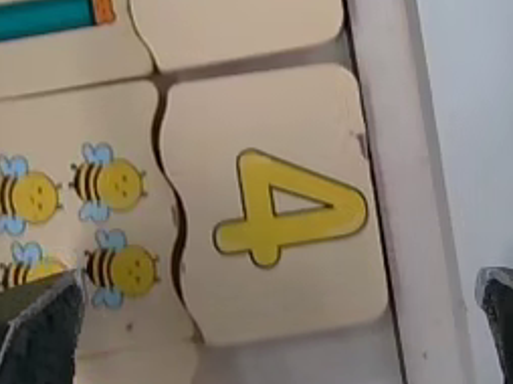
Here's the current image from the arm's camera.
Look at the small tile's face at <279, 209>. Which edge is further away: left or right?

Right

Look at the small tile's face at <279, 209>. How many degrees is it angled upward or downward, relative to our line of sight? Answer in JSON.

{"direction": "none", "degrees": 0}

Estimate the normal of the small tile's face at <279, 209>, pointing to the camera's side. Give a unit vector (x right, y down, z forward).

[0.12, -0.02, -0.99]

